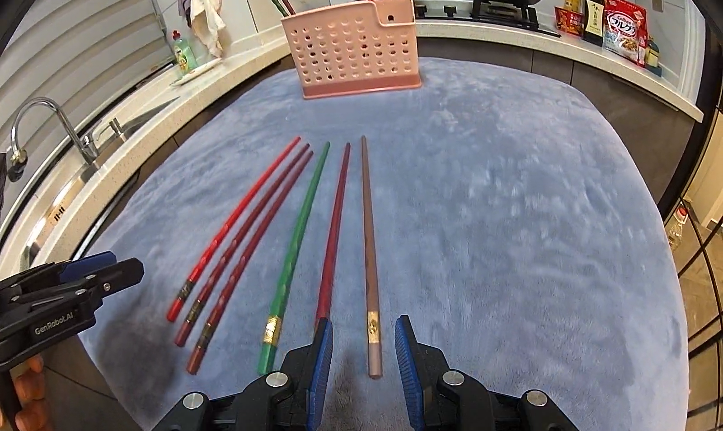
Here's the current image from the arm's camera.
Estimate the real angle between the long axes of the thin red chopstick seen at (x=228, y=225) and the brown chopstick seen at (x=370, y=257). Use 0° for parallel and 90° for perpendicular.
22°.
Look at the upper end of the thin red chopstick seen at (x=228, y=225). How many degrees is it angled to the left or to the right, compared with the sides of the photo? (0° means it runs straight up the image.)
35° right.
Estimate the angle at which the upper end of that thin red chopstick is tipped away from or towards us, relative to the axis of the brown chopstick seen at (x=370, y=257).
16° towards.
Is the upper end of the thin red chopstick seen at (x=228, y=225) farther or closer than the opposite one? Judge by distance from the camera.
Farther.
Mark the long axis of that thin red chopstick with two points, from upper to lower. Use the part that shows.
(x=299, y=137) and (x=169, y=320)
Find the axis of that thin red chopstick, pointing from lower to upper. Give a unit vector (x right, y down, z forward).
(0.34, -0.71, 0.61)
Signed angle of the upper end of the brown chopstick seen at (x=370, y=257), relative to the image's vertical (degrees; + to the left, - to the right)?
3
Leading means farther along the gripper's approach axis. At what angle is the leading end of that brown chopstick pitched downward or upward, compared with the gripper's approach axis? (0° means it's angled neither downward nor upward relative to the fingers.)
39° up.
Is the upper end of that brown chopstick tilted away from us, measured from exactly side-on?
Yes.
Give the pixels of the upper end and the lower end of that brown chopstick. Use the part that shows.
(x=363, y=136) and (x=376, y=378)
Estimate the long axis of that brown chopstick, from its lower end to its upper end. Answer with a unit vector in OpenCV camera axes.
(-0.02, -0.71, 0.70)
